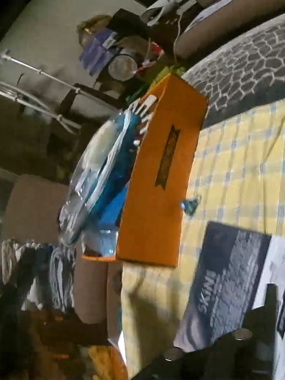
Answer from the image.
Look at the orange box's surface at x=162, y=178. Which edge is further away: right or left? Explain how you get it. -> Normal (right, down, forward): (0.48, -0.19, -0.86)
Result: right
